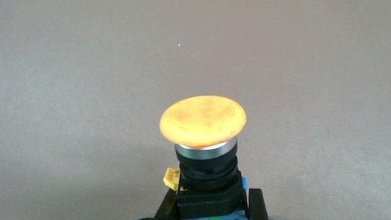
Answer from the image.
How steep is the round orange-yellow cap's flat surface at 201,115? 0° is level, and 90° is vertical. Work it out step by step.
Normal (right, down, forward): [-0.15, -0.81, -0.57]
Up: [-0.08, -0.23, -0.97]
Result: 42°
